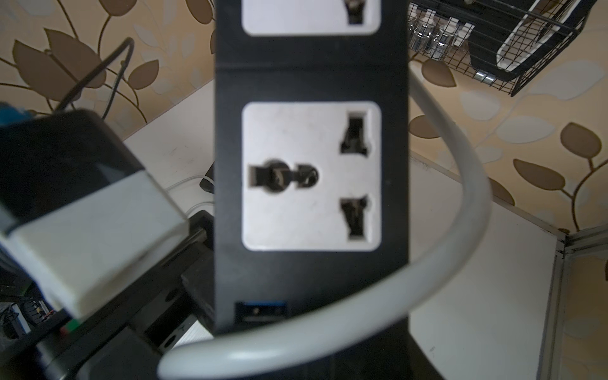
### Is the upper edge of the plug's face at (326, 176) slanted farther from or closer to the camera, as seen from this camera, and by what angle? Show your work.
Normal (right, down, forward): [-0.01, -0.01, -1.00]
Result: 4° farther from the camera

